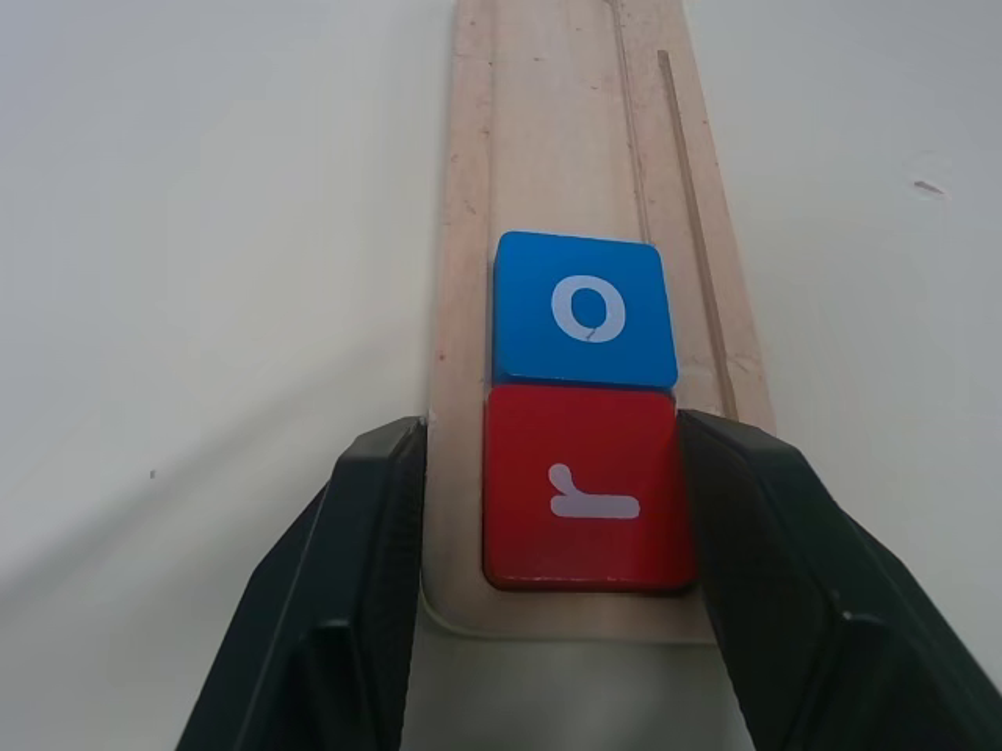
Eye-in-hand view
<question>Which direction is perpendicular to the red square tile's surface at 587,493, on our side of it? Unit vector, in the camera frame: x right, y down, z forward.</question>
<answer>x=0.10, y=-0.50, z=-0.86</answer>
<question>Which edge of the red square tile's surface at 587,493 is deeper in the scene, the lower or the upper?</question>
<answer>The upper edge</answer>
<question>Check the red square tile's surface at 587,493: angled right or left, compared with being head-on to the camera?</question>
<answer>Right</answer>
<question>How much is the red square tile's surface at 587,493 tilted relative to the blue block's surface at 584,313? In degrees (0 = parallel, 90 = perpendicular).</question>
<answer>3°</answer>
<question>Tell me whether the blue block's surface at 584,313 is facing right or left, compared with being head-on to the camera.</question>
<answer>Right</answer>
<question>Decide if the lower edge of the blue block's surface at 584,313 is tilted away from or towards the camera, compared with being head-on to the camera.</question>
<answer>Towards the camera</answer>
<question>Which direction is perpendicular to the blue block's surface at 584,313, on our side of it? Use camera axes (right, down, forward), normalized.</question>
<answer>x=0.14, y=-0.53, z=-0.83</answer>
